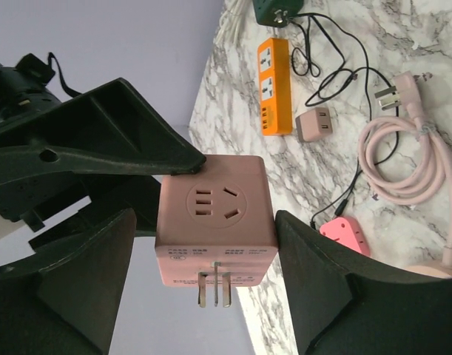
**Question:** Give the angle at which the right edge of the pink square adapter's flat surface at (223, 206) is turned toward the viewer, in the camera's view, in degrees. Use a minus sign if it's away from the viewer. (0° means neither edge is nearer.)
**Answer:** -4

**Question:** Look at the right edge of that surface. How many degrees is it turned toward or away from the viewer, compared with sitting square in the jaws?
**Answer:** away by 2 degrees

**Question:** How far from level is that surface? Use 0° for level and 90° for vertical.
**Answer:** 77 degrees

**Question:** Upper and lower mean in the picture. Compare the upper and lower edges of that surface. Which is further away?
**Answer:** upper

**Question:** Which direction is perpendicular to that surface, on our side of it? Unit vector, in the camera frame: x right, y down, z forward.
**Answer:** (0.06, -0.62, -0.79)

